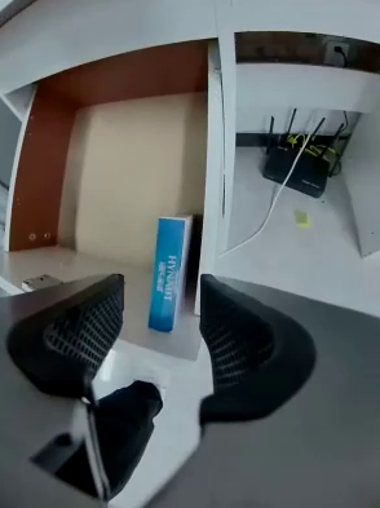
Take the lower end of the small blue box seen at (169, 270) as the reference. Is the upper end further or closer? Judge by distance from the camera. closer
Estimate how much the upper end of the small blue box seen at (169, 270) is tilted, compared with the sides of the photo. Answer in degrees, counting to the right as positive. 6
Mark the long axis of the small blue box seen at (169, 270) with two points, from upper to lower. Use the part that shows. (174, 213) and (162, 332)
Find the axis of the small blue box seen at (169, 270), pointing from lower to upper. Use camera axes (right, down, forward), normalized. (0.11, -0.96, -0.27)
